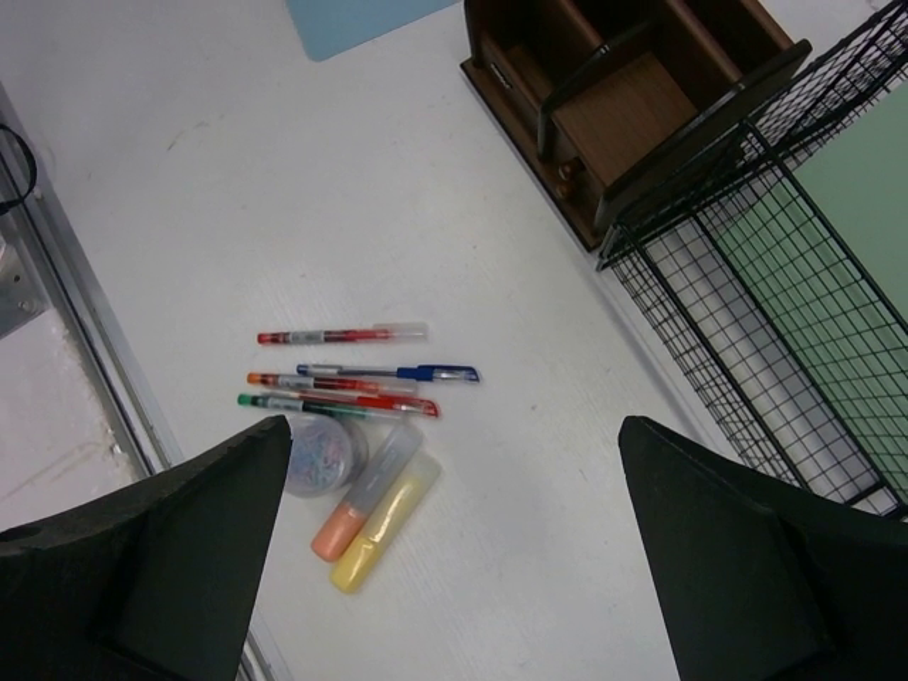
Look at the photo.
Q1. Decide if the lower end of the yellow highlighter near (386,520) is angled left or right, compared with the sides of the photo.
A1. Left

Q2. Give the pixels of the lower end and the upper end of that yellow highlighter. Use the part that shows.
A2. (338,588) and (431,457)

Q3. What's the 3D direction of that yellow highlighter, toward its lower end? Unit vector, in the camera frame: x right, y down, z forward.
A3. (-0.58, 0.80, -0.16)

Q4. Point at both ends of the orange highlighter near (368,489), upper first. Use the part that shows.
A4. (413,426) and (320,556)

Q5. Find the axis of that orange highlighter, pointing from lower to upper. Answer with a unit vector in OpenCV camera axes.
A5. (0.58, -0.80, 0.18)

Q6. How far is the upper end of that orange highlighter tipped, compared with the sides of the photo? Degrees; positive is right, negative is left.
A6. 36

